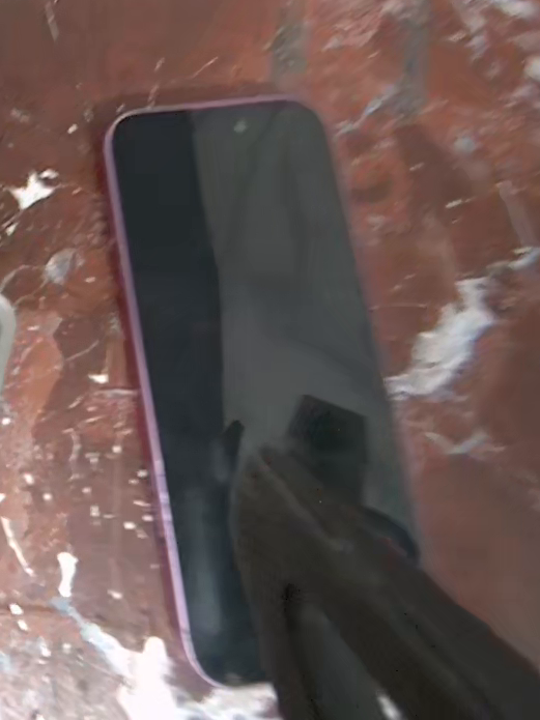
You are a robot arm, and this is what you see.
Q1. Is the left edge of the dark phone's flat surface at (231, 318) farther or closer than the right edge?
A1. closer

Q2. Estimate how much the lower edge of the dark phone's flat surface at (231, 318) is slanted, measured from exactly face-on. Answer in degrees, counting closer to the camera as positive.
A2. -1

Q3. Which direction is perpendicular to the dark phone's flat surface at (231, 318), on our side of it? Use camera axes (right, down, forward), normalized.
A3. [0.48, 0.06, -0.87]

